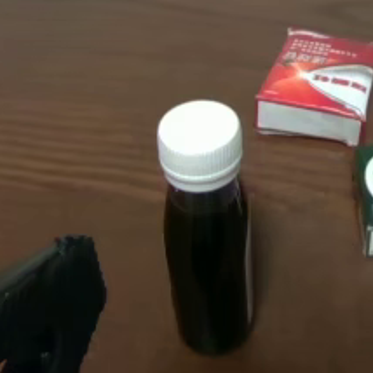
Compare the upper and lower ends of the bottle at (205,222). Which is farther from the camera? the lower end
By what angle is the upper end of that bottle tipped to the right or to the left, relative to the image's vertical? to the left by 4 degrees
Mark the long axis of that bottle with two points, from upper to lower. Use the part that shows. (197,101) and (214,354)
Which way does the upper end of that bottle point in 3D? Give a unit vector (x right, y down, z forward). [-0.08, -0.80, -0.60]
